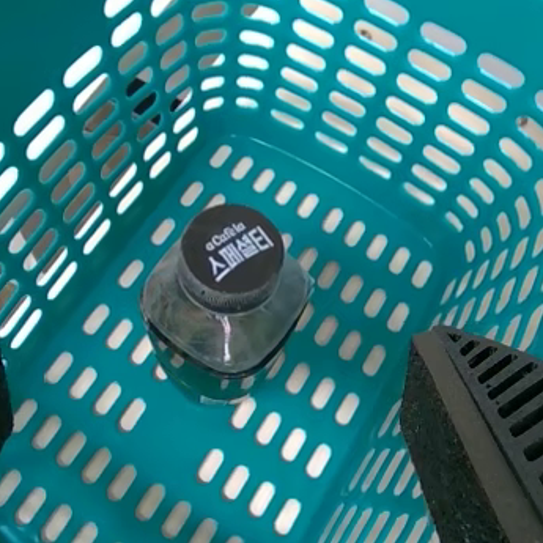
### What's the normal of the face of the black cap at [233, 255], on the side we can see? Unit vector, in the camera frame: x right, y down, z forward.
(0.15, -0.37, -0.92)

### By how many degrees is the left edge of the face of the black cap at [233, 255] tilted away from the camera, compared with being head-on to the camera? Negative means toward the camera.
-6

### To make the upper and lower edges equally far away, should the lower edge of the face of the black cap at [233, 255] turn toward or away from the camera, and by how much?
turn it away from the camera by 23 degrees

